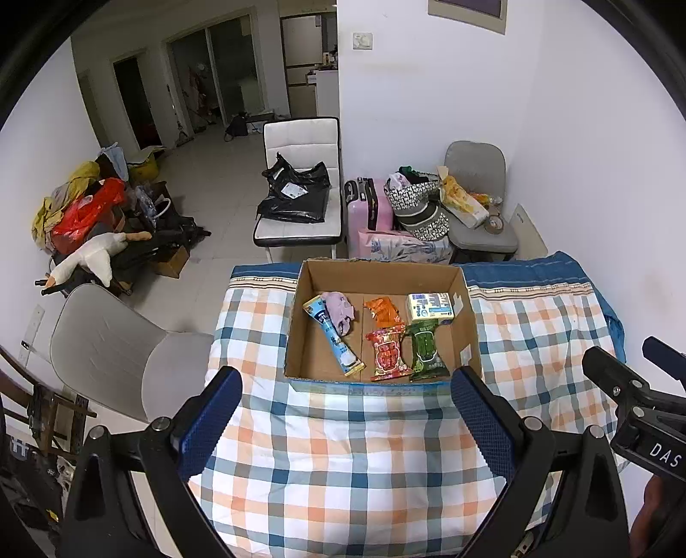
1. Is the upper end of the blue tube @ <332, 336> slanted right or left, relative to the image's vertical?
Left.
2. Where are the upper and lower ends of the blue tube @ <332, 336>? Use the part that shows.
<311, 299> and <354, 373>
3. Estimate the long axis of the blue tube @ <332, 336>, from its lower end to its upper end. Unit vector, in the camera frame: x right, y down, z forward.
[-0.50, -0.83, 0.22]
